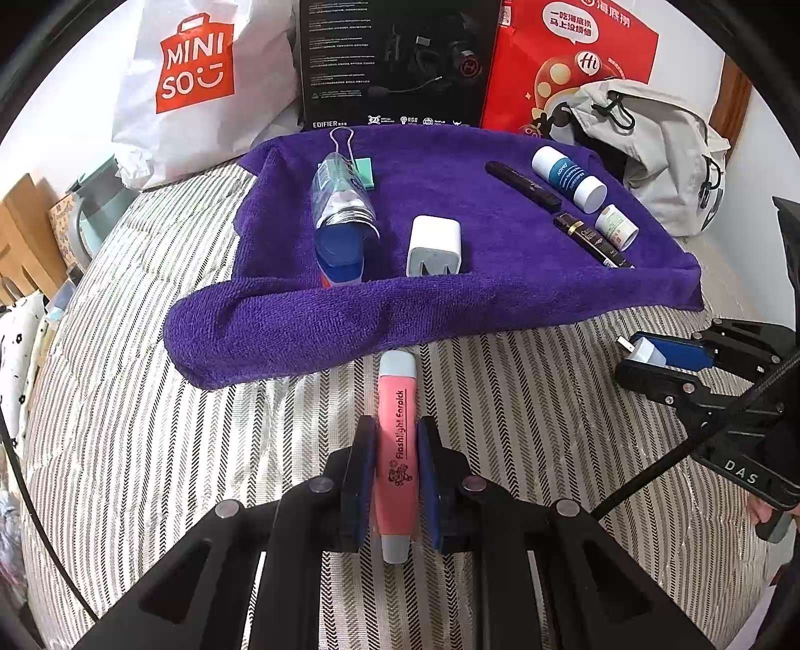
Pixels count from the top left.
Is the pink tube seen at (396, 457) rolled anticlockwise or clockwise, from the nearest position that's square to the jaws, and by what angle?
clockwise by 2 deg
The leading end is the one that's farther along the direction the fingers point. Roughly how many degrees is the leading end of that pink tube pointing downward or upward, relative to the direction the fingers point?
up by 49 deg
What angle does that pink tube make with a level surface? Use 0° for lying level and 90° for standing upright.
6 deg
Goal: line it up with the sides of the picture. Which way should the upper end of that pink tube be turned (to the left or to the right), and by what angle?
turn it left by 1 deg
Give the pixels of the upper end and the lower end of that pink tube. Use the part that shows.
(398, 350) and (394, 563)
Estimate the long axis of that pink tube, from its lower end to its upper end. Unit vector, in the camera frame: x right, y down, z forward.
x=0.01, y=-0.87, z=0.49
